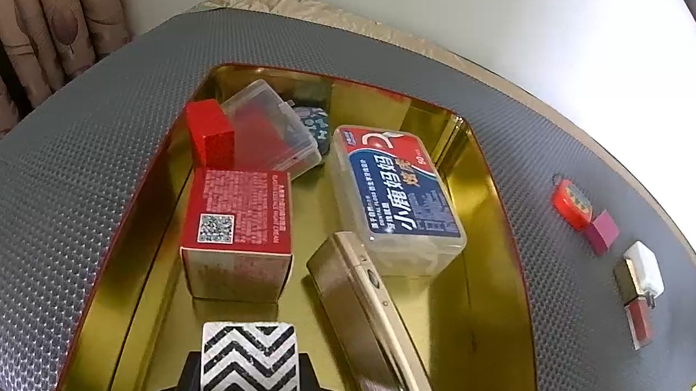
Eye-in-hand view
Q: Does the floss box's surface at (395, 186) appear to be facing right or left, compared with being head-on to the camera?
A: right
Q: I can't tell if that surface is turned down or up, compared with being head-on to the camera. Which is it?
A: up
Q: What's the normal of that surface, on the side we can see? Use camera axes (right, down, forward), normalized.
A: [0.26, -0.66, -0.70]
